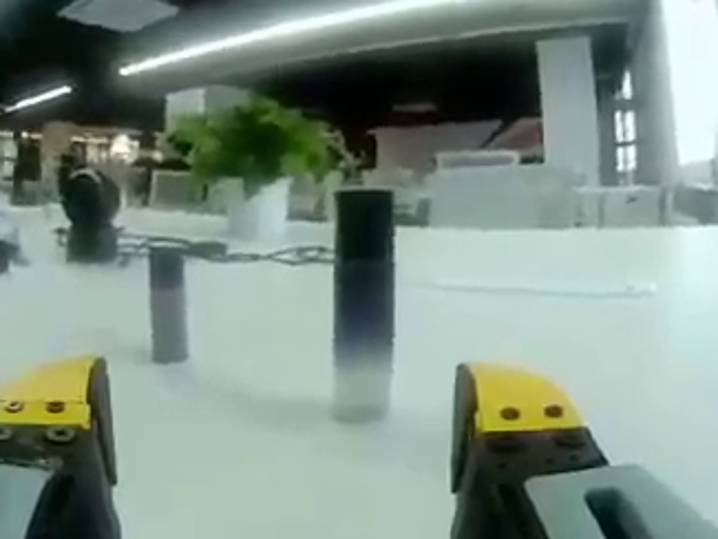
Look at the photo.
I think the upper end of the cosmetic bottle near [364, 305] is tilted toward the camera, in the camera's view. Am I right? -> Yes
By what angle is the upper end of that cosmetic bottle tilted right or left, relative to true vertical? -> Left by 1°
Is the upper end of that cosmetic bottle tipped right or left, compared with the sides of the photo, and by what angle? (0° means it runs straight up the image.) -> 0°
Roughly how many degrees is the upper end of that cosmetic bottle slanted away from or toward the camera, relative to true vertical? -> Toward by 1°
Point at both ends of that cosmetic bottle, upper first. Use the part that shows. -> [362, 188] and [362, 420]
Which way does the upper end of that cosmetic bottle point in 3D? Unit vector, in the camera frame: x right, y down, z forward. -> x=-0.02, y=-0.98, z=-0.21
